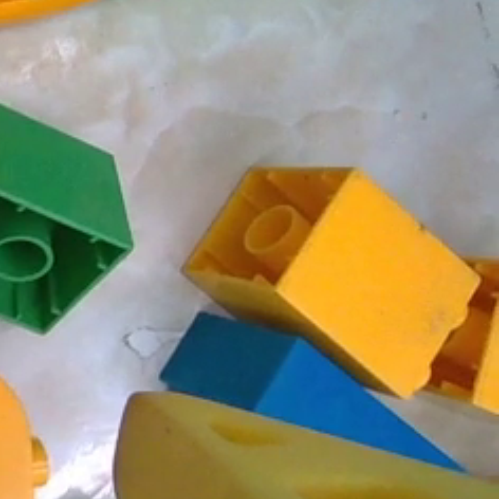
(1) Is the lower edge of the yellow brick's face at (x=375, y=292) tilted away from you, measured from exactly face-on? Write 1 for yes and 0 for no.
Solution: 1
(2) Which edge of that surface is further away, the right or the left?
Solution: Right
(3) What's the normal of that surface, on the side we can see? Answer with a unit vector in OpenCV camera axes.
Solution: x=0.60, y=0.07, z=-0.79
